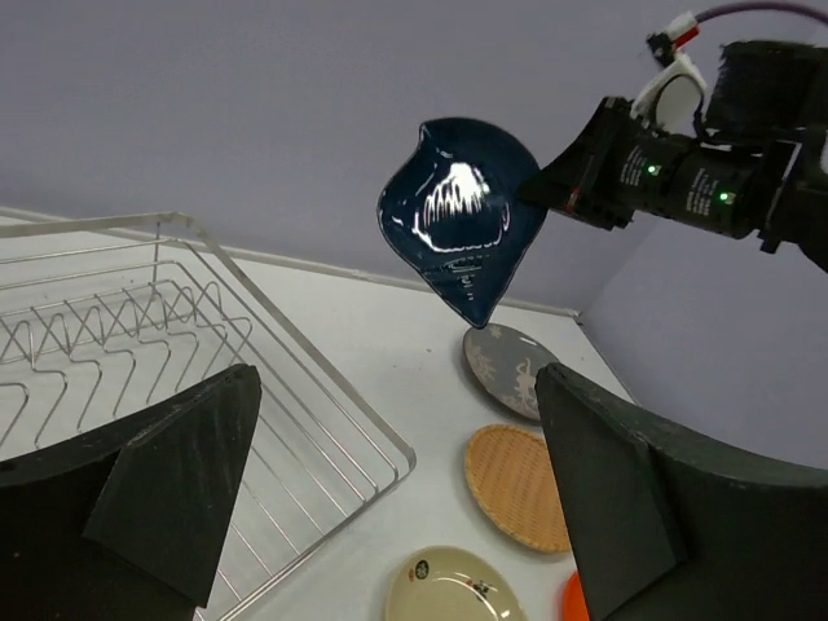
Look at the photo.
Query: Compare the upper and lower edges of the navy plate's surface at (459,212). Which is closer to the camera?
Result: Lower
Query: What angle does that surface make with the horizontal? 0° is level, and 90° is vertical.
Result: 48°
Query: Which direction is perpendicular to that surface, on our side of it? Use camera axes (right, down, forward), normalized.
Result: [-0.04, -0.23, -0.97]
